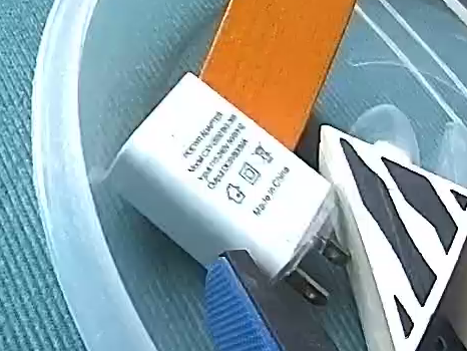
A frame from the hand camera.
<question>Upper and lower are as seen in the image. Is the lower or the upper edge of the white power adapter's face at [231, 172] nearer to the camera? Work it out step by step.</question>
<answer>Normal (right, down, forward): x=0.37, y=-0.47, z=-0.80
Result: the lower edge</answer>
